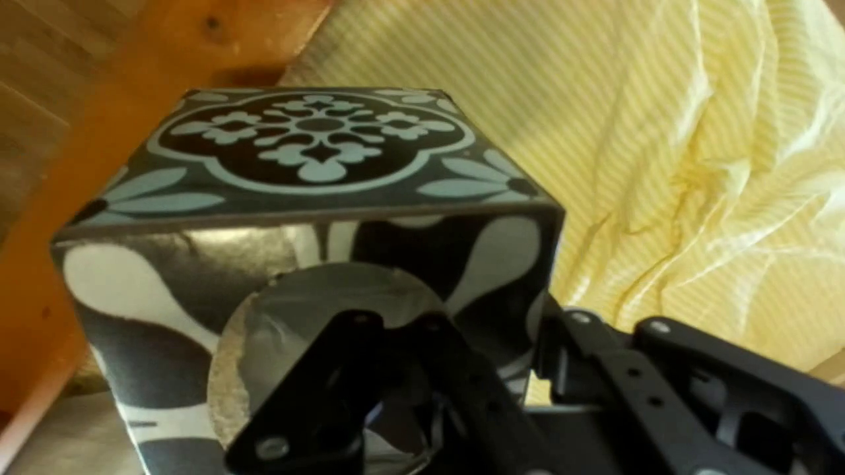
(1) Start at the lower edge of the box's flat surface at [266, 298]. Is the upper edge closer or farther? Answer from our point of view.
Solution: Closer
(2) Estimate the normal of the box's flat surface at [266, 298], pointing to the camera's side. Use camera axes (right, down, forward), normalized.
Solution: (0.18, 0.51, -0.84)
